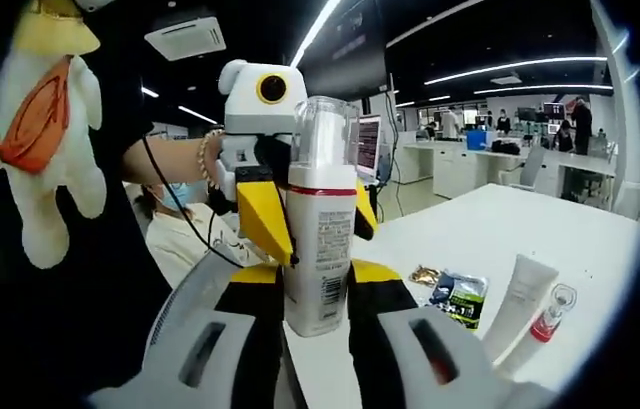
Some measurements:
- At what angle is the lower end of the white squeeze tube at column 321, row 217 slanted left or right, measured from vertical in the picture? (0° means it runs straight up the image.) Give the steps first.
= Ends: lower column 315, row 337; upper column 326, row 96
Result: 3° left
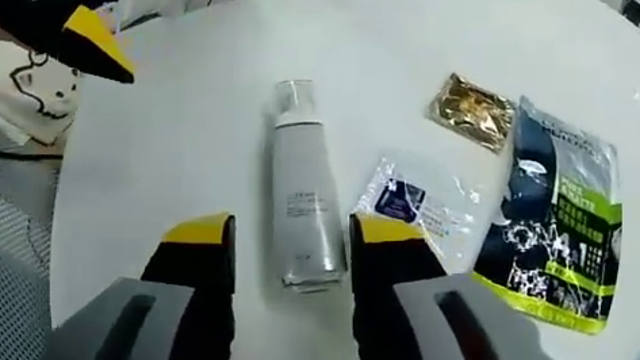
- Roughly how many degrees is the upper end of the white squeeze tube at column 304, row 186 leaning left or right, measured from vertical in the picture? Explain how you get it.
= Ends: upper column 294, row 80; lower column 314, row 291
Result: 6° left
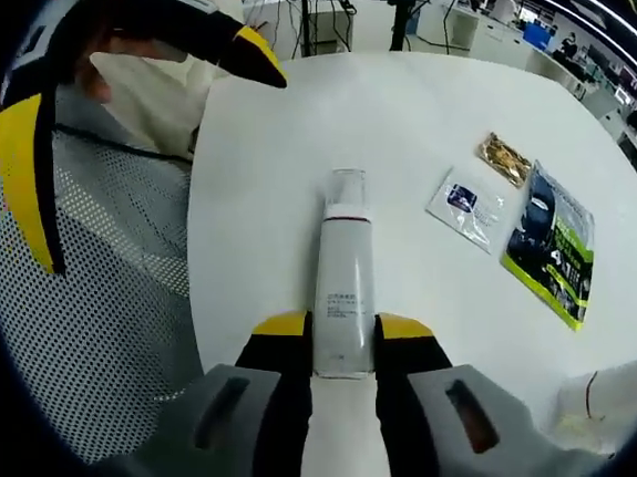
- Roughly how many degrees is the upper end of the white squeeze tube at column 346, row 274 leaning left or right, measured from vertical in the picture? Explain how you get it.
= Ends: upper column 351, row 169; lower column 341, row 377
Result: 3° right
